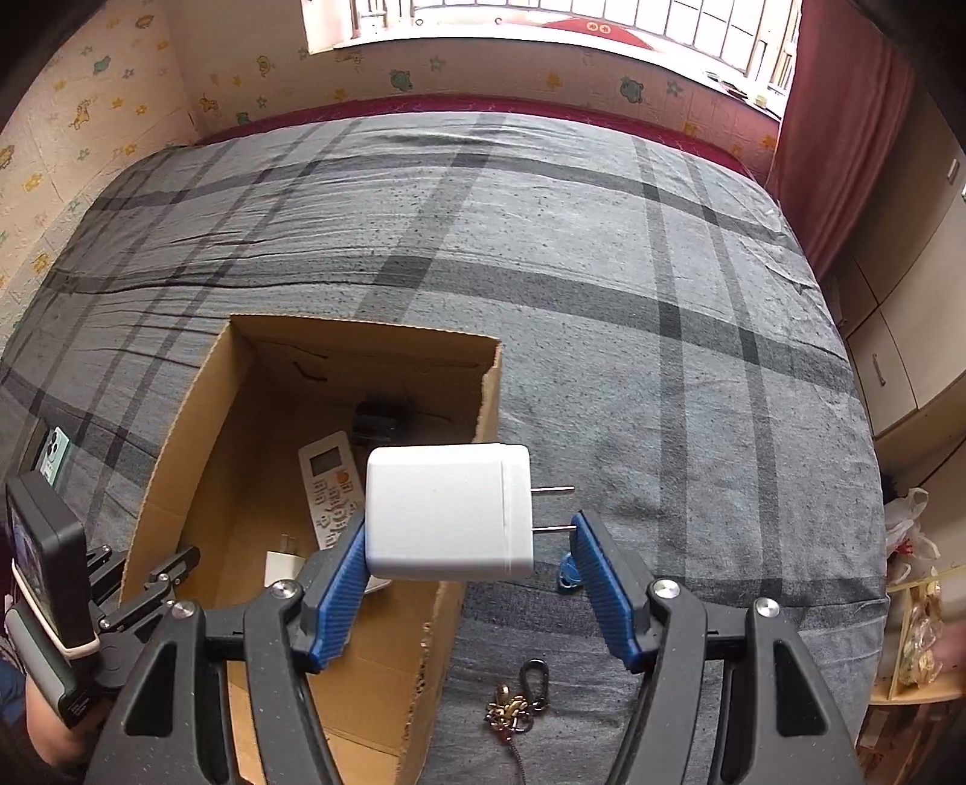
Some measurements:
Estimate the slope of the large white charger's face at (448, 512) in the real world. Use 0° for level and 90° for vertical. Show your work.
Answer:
Normal (right, down, forward): (-0.01, -0.46, -0.89)
Up: (0.01, -0.50, -0.87)
Result: 3 degrees
